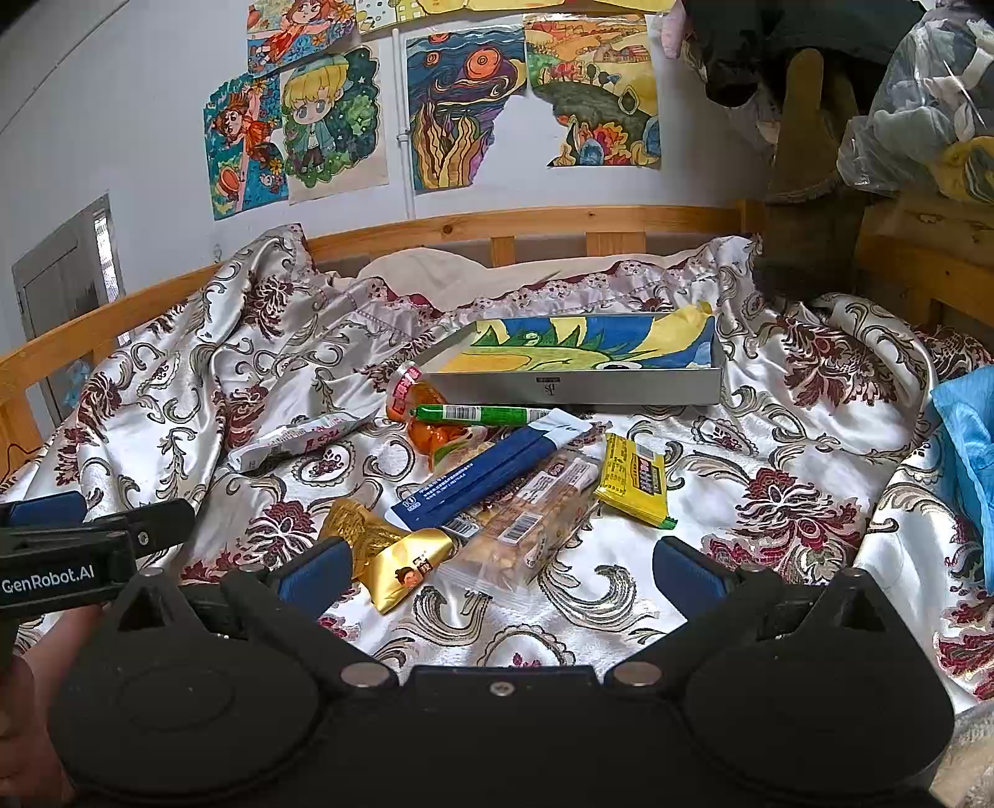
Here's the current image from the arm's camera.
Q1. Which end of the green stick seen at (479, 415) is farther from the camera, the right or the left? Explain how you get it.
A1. Ends: right (549, 417); left (409, 414)
Axis, left to right (right, down, forward): (0.98, 0.03, 0.20)
Result: The right end.

